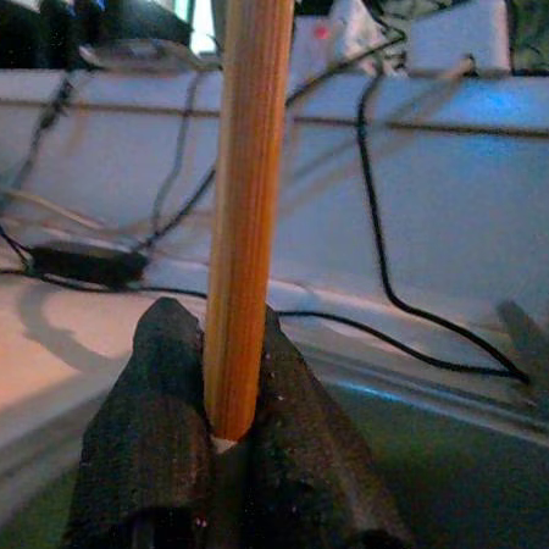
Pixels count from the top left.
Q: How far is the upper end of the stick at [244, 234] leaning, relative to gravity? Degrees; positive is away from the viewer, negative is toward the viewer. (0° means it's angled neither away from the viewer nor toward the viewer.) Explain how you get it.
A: Ends: upper [259, 0]; lower [230, 448]
Axis, lower to upper (right, down, forward): x=0.06, y=-1.00, z=-0.01
Up: x=0.14, y=-0.96, z=-0.24
Result: 14
